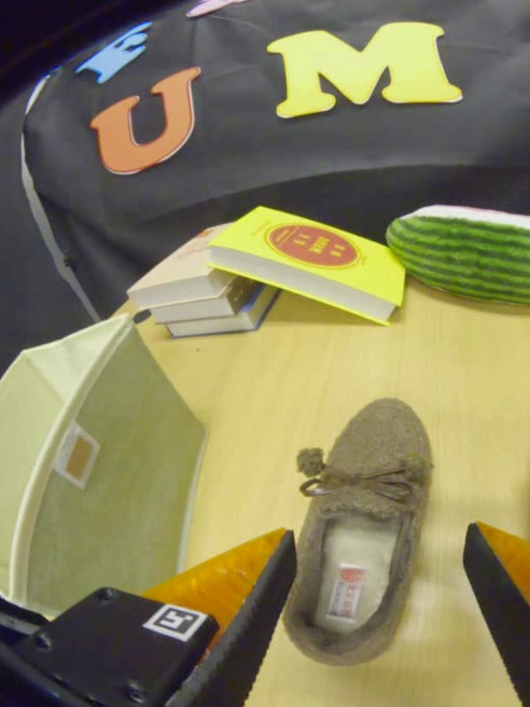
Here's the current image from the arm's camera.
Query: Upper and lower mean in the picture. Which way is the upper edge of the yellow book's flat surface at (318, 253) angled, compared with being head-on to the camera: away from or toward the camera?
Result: Away from the camera
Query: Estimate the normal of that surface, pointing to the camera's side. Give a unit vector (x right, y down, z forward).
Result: (0.15, -0.65, -0.75)
